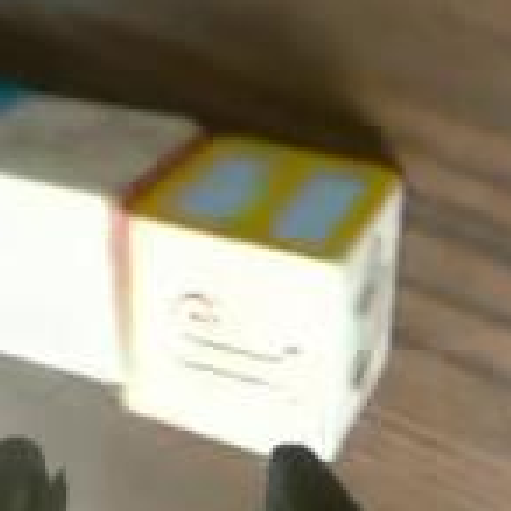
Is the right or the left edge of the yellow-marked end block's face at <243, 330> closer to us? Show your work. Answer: Normal (right, down, forward): [-0.38, 0.41, -0.83]
Result: the right edge
